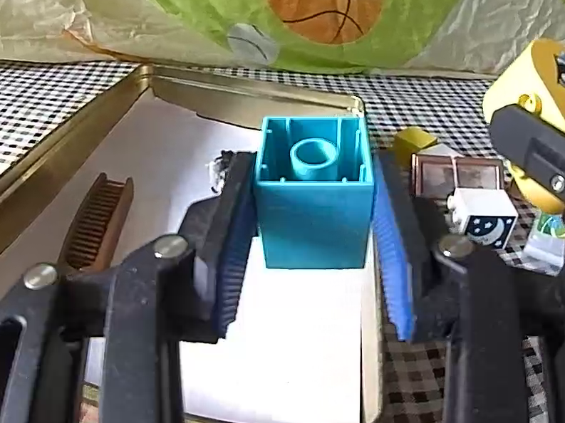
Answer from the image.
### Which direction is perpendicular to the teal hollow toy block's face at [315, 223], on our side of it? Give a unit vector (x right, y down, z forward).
(-0.05, 0.74, -0.67)

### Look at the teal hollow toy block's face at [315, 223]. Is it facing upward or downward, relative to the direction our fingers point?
Down.

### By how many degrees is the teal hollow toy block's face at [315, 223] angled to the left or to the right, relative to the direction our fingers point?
0°.

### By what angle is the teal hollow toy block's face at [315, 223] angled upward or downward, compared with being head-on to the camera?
Down by 49°.

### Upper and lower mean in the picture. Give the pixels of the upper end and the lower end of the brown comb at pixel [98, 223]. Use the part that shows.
[119, 173] and [79, 273]

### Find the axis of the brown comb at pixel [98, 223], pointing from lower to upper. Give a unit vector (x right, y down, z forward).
(-0.09, -0.60, 0.79)

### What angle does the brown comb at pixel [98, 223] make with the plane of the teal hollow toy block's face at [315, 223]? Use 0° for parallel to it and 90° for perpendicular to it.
76°.

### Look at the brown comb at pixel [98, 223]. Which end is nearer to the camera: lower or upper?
Lower.

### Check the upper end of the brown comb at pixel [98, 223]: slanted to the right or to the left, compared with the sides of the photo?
Right.

